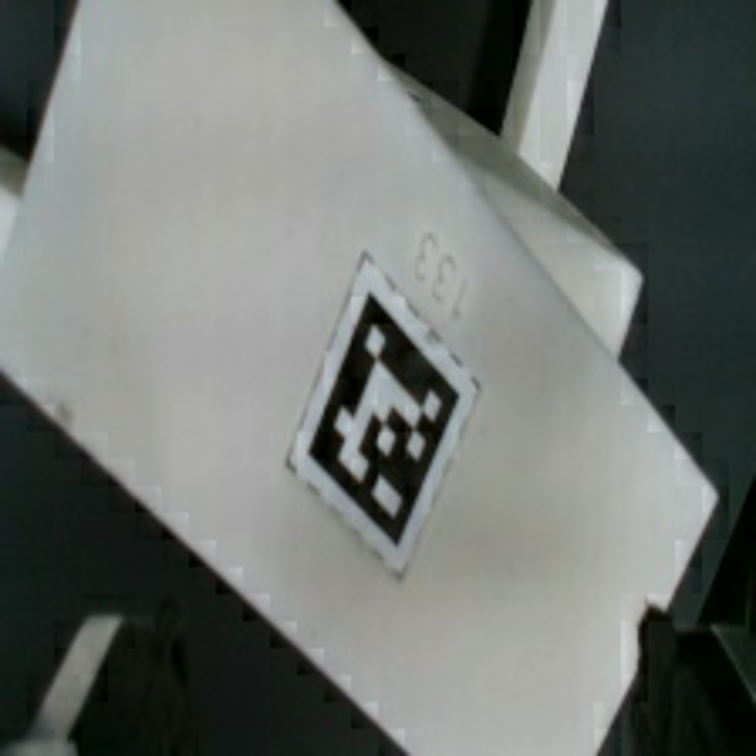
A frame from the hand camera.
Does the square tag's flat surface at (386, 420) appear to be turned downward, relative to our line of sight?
Yes.
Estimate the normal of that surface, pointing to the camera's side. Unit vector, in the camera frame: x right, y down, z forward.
x=0.08, y=0.31, z=-0.95
